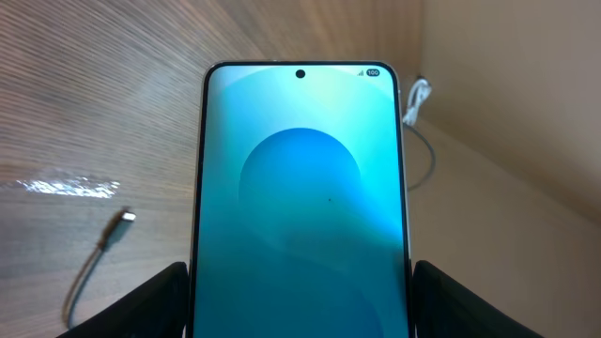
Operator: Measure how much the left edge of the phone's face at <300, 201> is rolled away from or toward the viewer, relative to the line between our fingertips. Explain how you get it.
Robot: Normal (right, down, forward): (0.02, -0.15, -0.99)
Line between the fingertips: (1.00, 0.01, 0.00)
Result: Toward the viewer by 1 deg
